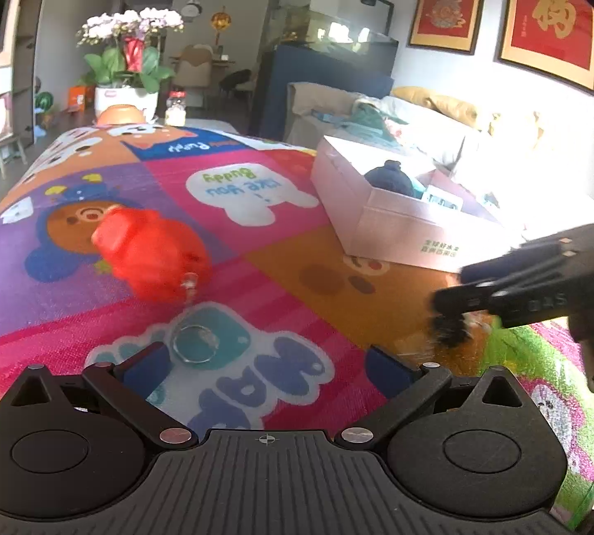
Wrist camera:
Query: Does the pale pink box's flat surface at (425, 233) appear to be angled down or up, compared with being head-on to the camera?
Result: Down.
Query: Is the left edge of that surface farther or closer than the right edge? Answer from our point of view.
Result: Closer.
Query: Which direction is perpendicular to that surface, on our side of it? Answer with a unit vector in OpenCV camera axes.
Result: [0.13, 0.57, -0.81]
